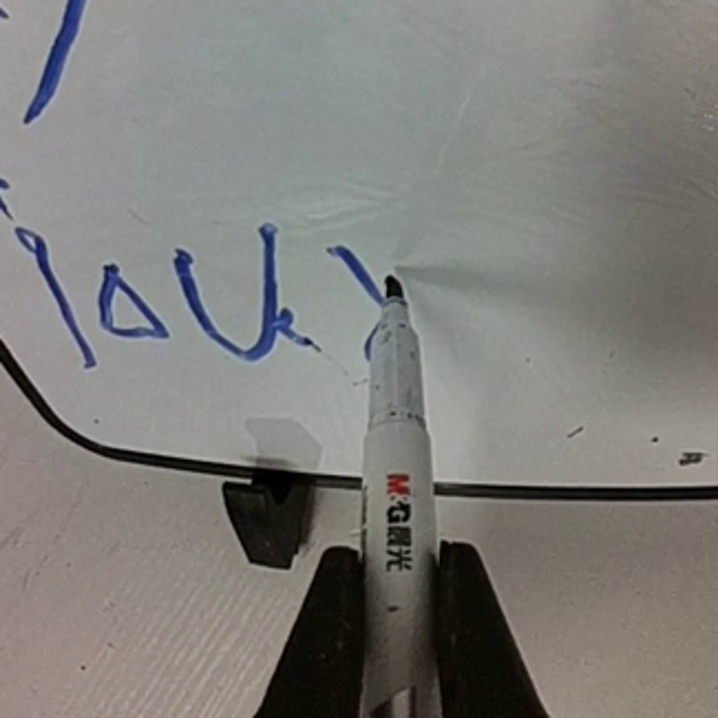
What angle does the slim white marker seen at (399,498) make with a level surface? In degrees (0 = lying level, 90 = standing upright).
30 degrees
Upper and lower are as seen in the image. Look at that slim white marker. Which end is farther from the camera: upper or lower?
upper
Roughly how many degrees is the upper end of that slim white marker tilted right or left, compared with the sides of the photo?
left by 1 degree
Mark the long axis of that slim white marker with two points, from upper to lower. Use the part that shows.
(395,279) and (404,717)
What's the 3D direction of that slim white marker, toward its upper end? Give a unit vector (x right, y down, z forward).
(0.03, -0.67, 0.74)
